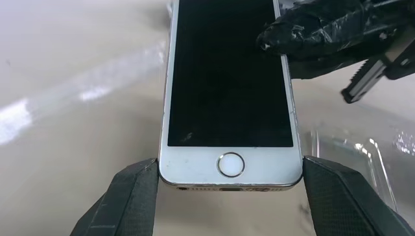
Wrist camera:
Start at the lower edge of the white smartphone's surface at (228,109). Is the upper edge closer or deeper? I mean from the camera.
Deeper.
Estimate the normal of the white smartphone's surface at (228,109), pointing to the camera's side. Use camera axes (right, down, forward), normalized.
(-0.05, -0.47, -0.88)
